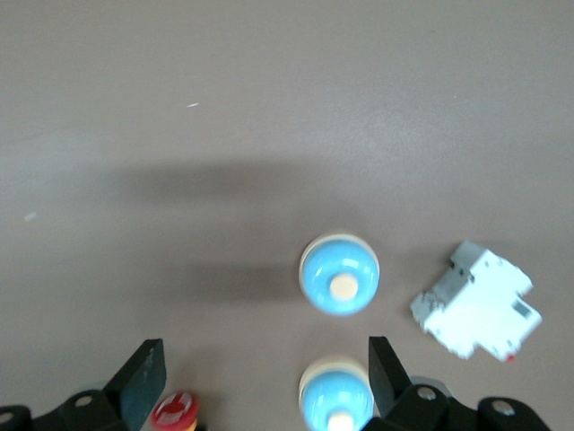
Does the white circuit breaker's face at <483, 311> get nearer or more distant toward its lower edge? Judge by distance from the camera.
more distant
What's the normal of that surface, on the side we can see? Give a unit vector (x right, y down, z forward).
(-0.05, 0.16, -0.99)
